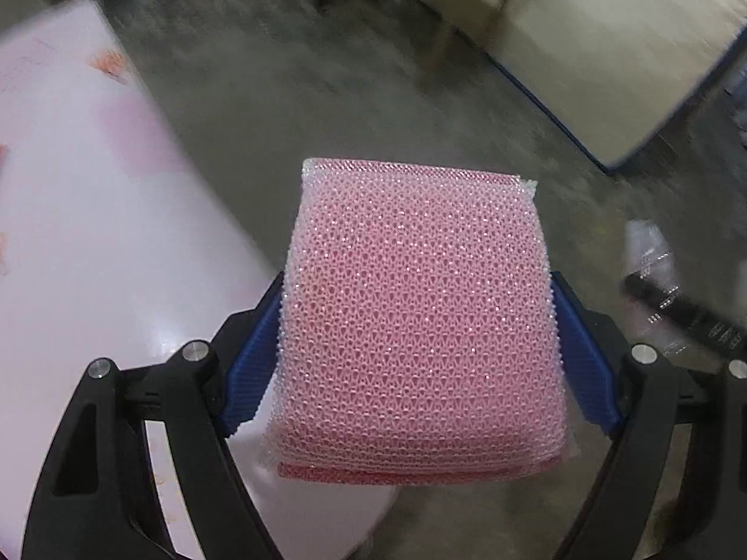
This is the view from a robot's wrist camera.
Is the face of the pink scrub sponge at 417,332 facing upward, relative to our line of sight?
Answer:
Yes.
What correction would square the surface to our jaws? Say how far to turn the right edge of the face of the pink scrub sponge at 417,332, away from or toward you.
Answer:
Turn it 6° toward me.
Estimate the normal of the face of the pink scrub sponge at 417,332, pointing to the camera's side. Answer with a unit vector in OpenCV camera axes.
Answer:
(0.01, -0.37, -0.93)
